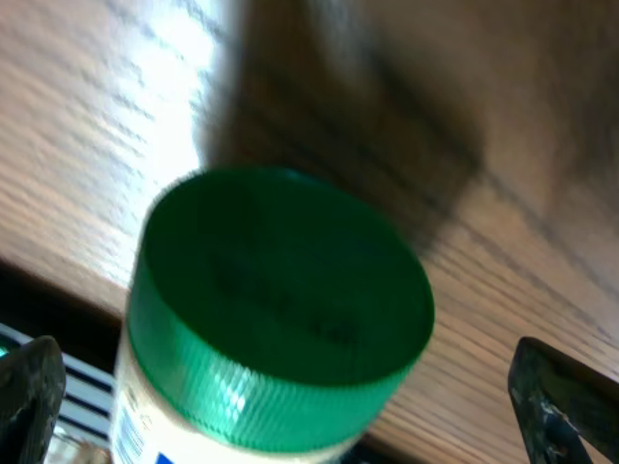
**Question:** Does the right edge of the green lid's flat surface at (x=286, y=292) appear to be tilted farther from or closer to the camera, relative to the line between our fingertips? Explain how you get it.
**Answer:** Normal (right, down, forward): (0.33, -0.64, -0.70)
Line between the fingertips: (1.00, 0.01, 0.06)
Result: Farther.

